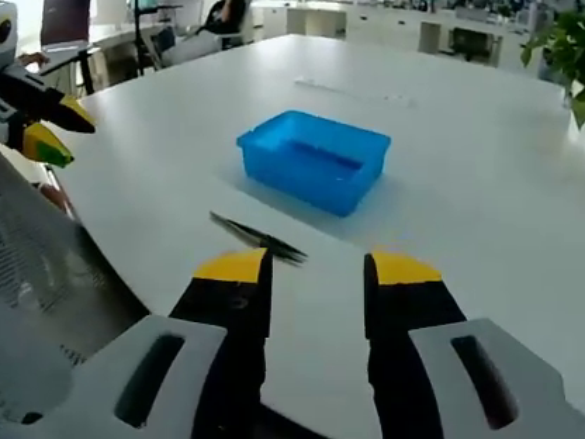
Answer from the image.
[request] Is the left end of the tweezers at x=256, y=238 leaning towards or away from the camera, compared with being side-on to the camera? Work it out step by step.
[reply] Ends: left x=208, y=214; right x=305, y=260
Axis, right to left (right, down, forward): [-0.86, -0.34, 0.38]
Result: away
